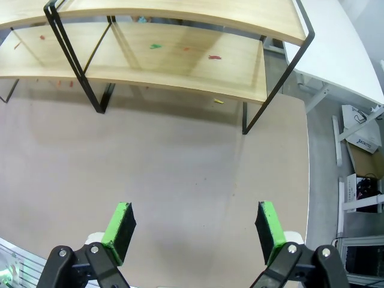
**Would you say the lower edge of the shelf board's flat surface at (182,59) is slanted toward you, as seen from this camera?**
Yep

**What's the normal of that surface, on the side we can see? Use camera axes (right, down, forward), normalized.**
[0.07, -0.35, -0.93]

